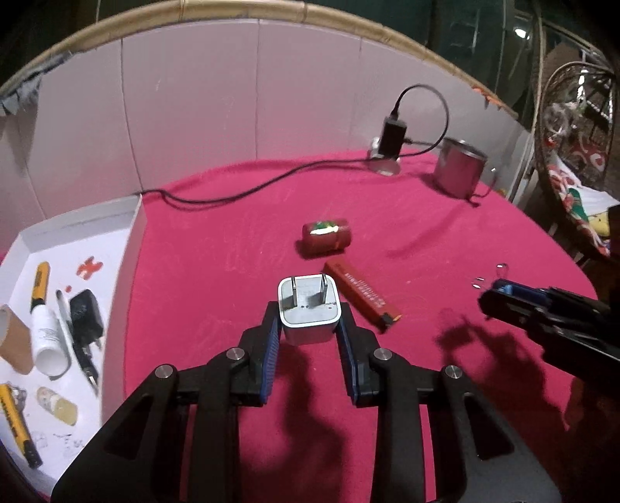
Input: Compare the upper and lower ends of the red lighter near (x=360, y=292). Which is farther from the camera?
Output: The upper end.
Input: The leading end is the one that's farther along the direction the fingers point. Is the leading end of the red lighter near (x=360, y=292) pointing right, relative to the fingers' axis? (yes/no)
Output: No.
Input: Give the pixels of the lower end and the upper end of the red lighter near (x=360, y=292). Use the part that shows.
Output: (x=391, y=327) and (x=329, y=258)
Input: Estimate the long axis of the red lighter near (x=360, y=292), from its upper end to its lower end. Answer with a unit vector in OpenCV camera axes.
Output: (0.53, 0.63, -0.56)
